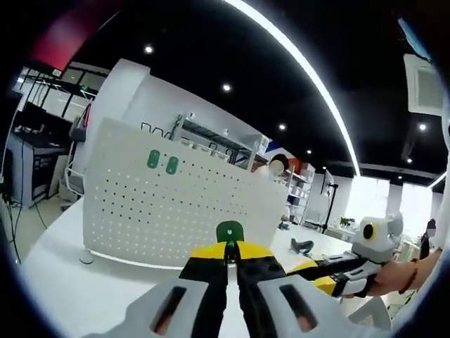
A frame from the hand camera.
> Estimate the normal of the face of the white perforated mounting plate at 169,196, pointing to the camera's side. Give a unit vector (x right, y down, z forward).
x=0.50, y=0.09, z=-0.86
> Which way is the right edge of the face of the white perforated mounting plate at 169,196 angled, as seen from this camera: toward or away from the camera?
away
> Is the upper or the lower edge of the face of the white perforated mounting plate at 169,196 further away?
lower
